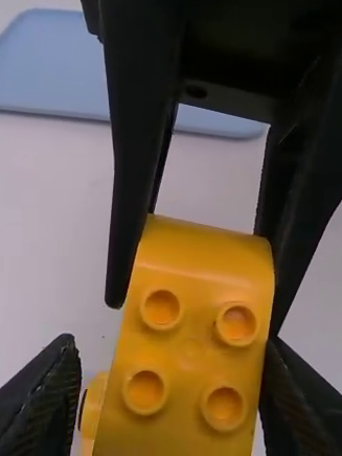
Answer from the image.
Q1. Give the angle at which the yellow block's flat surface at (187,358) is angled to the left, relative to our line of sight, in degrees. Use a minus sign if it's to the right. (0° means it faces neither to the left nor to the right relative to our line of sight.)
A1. -4

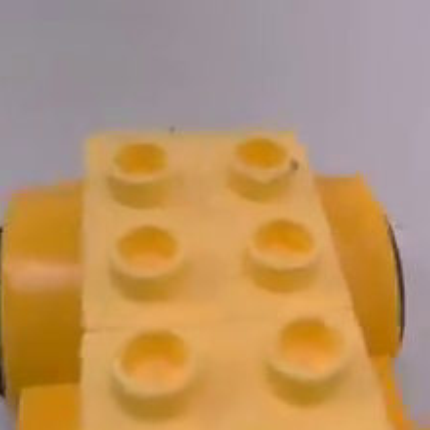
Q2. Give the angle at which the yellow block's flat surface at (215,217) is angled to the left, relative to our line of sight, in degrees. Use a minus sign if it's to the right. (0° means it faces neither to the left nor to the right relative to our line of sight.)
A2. -1

